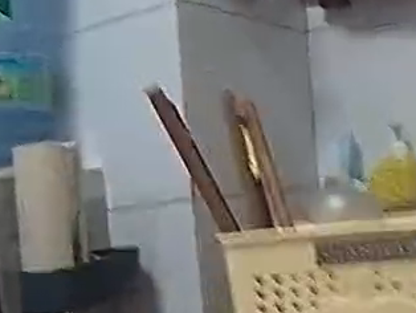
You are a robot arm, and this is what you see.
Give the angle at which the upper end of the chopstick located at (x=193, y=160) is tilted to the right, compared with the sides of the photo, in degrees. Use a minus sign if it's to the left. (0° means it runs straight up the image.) -28
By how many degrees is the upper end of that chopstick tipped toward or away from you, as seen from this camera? Away by 7°
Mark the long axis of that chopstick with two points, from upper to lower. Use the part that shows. (x=153, y=85) and (x=232, y=235)
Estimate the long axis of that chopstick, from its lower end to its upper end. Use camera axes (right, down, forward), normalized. (-0.46, -0.88, 0.11)
